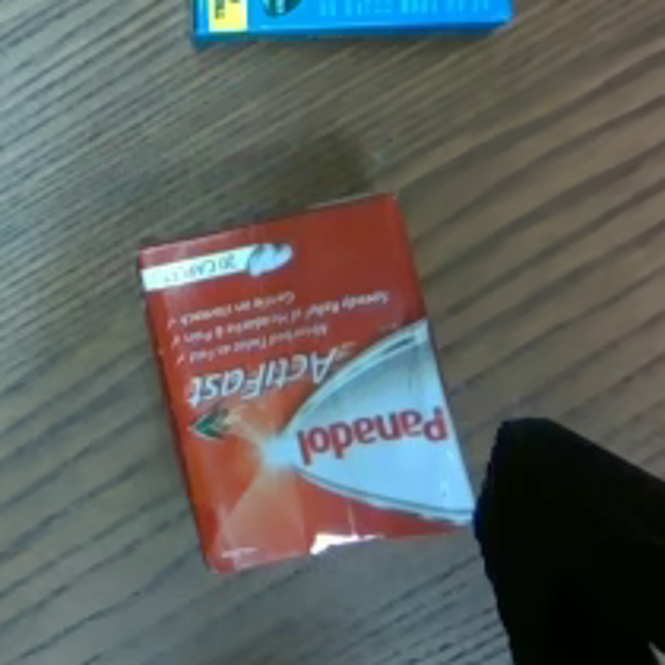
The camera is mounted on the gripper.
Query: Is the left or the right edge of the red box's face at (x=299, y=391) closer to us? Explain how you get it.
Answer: Normal (right, down, forward): (0.19, 0.16, -0.97)
Result: left
